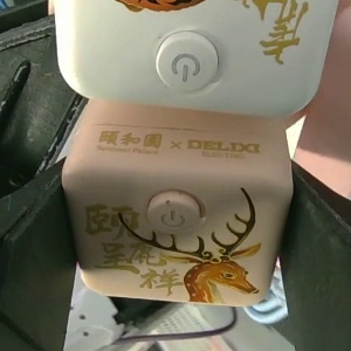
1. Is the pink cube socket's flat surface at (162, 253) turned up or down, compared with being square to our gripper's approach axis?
Up.
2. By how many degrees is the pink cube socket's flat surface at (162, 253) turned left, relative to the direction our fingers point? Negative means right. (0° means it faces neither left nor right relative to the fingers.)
5
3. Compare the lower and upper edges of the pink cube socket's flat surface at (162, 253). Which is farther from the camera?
The lower edge.
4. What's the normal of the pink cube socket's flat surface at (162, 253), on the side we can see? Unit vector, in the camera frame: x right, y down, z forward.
x=-0.10, y=0.57, z=-0.81
